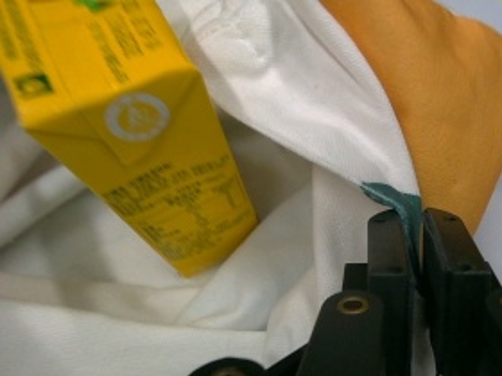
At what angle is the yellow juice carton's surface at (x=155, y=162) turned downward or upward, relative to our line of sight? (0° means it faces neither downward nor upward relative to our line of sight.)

Down by 46°.

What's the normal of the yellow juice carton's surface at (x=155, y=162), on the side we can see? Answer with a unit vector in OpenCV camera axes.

x=0.39, y=0.72, z=-0.57

